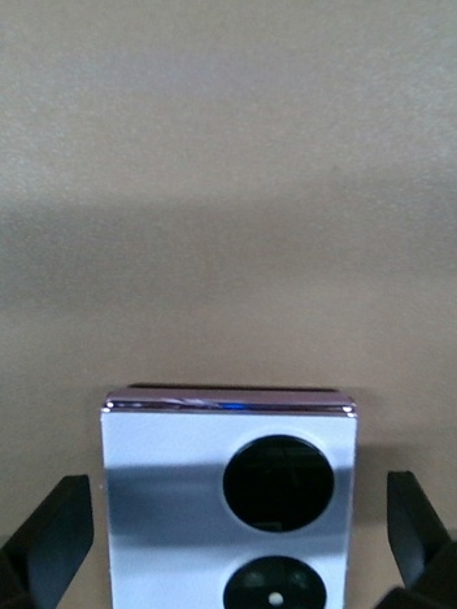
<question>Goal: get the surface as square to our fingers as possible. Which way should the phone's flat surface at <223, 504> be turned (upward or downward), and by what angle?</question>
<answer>turn it 5° up</answer>
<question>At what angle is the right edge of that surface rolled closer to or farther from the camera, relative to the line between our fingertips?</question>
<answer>0°</answer>
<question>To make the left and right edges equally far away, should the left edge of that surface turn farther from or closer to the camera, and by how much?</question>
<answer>turn it 5° closer to the camera</answer>
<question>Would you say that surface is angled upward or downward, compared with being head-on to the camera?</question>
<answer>down</answer>
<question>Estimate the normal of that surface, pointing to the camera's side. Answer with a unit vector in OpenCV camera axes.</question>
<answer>[-0.07, 0.22, -0.97]</answer>
